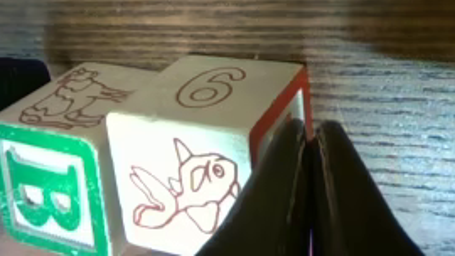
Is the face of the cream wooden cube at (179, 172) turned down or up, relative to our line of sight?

Down

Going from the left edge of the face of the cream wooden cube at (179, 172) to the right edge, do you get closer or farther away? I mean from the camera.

Closer

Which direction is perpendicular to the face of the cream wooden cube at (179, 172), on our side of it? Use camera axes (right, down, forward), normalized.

x=-0.45, y=0.47, z=-0.76

